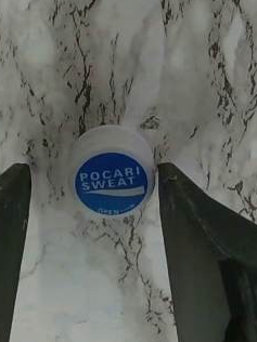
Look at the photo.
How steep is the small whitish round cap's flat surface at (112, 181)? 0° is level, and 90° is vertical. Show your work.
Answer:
Normal (right, down, forward): x=0.03, y=0.47, z=-0.88
Up: x=0.04, y=0.50, z=-0.87
Result: 2°
